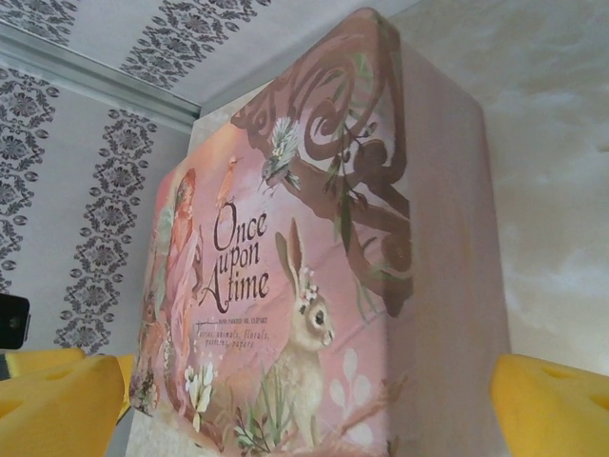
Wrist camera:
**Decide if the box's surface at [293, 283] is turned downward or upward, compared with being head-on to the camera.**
Up.

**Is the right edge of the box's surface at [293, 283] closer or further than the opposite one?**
Closer.

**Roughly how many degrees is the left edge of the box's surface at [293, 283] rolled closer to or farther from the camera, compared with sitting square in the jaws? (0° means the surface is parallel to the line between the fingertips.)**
52° farther.

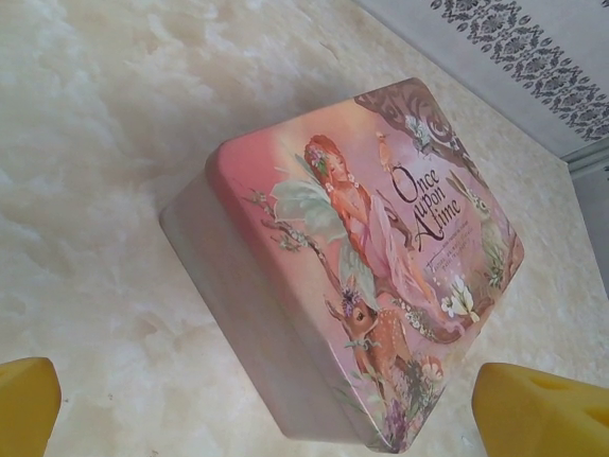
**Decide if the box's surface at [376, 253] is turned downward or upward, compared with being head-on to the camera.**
Up.

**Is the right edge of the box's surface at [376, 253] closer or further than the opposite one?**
Further.

